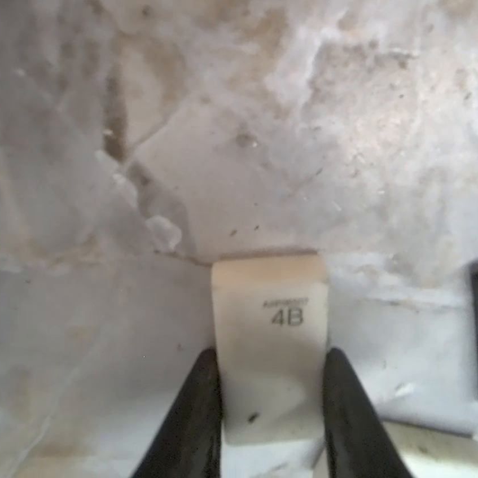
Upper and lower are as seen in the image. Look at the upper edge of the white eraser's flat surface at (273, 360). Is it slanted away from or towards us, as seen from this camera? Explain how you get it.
Normal (right, down, forward): x=0.01, y=0.46, z=-0.89
Result: towards
